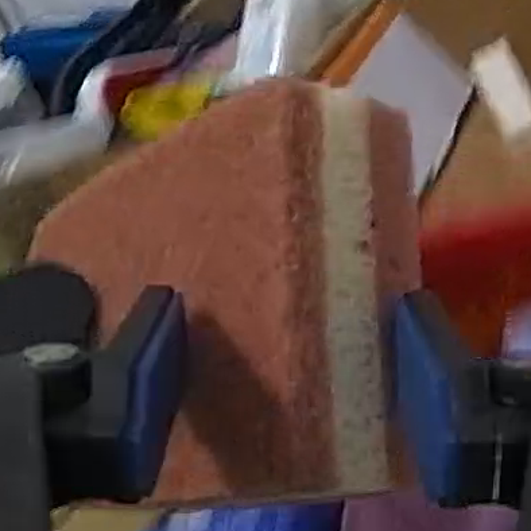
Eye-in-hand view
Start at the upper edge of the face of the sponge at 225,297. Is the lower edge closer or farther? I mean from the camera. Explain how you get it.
Normal (right, down, forward): (-0.72, -0.14, -0.68)
Result: Closer

